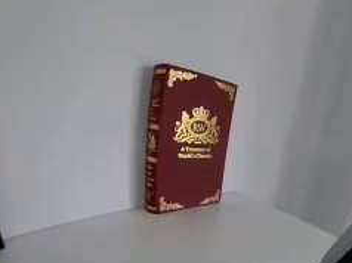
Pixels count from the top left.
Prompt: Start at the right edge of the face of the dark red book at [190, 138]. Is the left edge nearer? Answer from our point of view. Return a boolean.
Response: true

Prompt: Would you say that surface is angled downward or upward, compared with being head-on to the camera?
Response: downward

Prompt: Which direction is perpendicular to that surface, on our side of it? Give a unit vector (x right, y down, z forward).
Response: [0.49, 0.10, -0.87]

